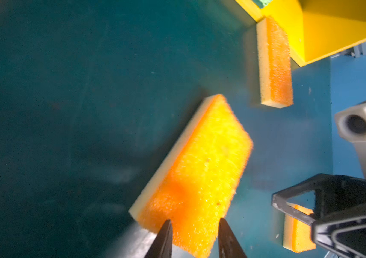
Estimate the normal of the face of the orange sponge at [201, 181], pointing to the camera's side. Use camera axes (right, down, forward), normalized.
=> x=0.46, y=-0.13, z=-0.88
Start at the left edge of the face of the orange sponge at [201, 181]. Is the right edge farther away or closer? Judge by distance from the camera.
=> farther away
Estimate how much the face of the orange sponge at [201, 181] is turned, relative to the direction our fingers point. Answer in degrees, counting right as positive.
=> 36
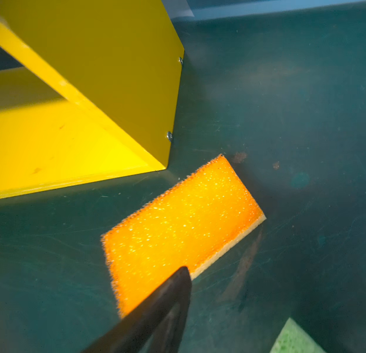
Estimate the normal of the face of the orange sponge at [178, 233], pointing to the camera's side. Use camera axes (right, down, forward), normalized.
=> x=-0.44, y=-0.41, z=-0.80
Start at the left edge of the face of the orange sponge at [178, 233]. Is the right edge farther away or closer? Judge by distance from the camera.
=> closer
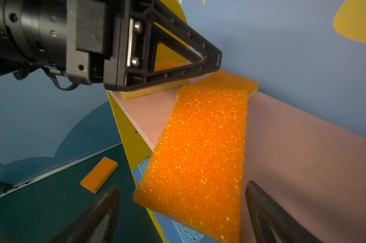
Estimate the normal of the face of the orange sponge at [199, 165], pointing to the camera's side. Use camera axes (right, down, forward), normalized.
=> x=-0.02, y=-0.67, z=-0.75
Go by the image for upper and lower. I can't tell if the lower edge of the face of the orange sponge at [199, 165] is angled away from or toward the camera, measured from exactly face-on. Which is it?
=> toward the camera
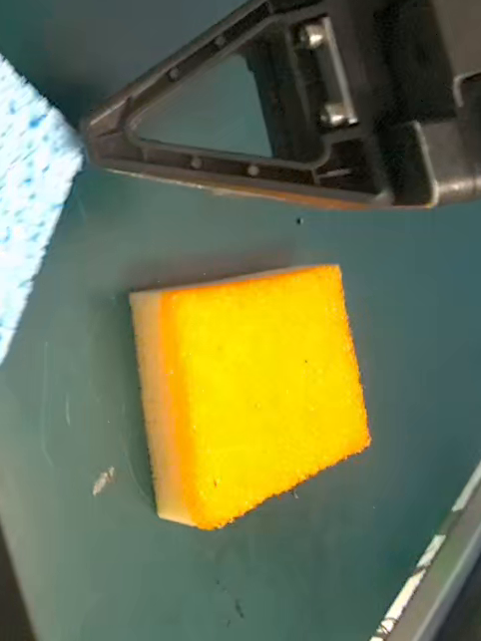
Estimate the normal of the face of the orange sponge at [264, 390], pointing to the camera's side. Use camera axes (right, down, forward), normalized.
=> x=0.84, y=-0.03, z=-0.55
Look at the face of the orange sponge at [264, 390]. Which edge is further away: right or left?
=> the right edge
